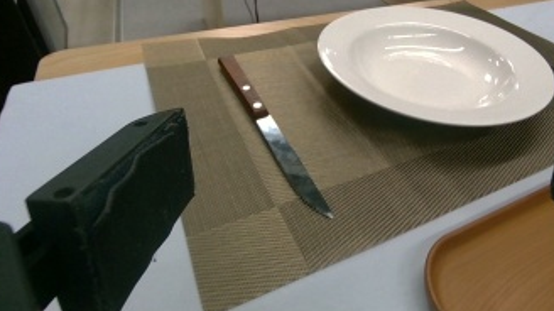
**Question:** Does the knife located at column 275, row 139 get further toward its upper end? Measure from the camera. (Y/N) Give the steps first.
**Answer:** Ends: upper column 224, row 56; lower column 325, row 221
Axis, lower to upper (right, down, forward): x=-0.40, y=-0.67, z=0.62
Result: Y

